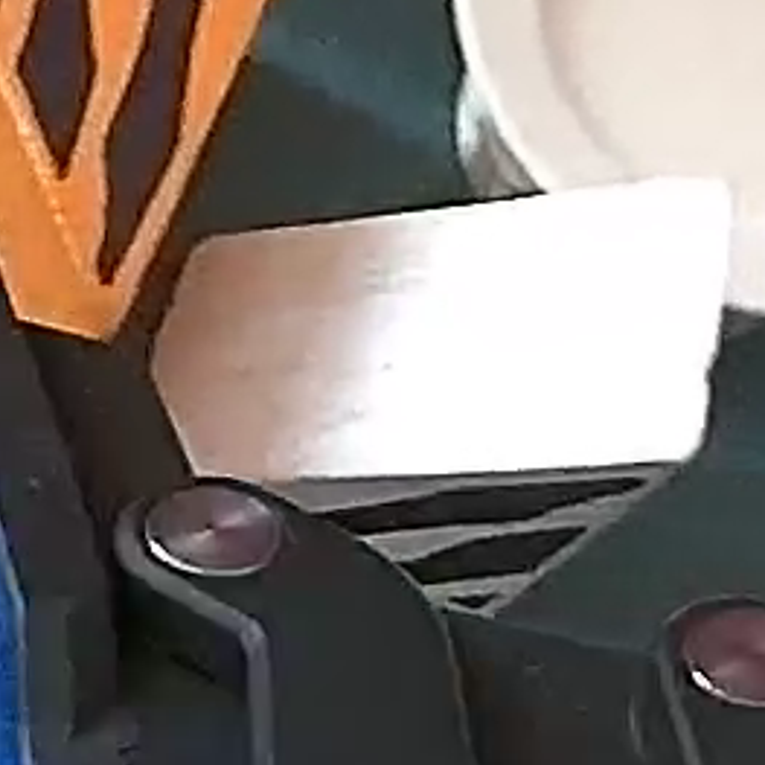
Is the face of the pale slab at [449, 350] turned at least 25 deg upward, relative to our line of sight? Yes.
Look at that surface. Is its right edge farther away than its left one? No.
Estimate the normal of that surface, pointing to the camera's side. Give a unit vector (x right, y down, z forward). (-0.36, -0.53, -0.76)
